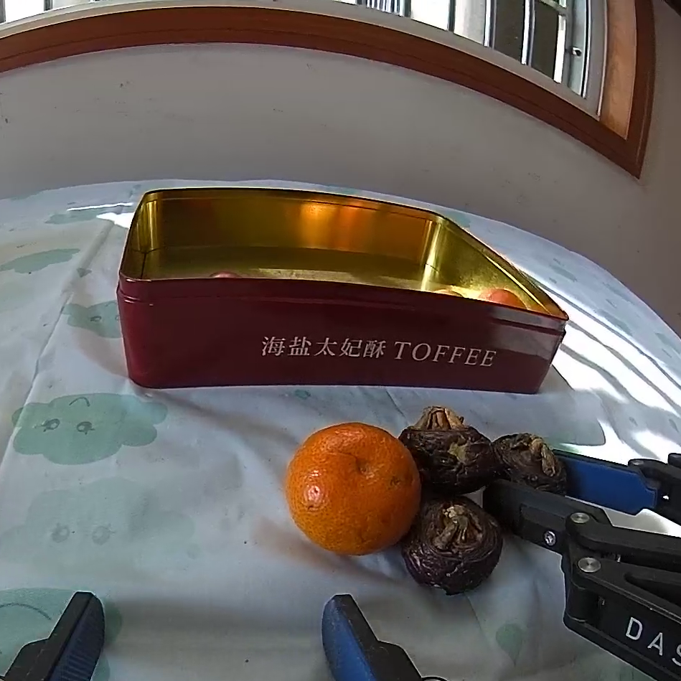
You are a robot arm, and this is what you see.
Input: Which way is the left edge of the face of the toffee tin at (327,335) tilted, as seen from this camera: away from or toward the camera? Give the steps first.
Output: Normal (right, down, forward): x=0.28, y=0.50, z=-0.82
Result: Toward the camera
